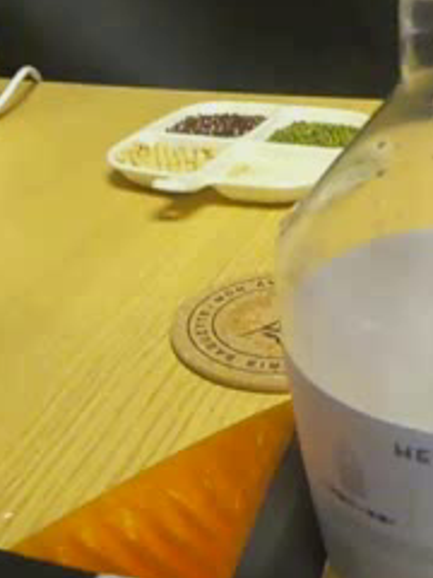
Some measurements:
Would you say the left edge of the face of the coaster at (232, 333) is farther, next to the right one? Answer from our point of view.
Yes
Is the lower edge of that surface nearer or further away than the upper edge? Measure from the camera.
Nearer
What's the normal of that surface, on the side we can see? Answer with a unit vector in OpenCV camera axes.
x=-0.20, y=-0.83, z=-0.51
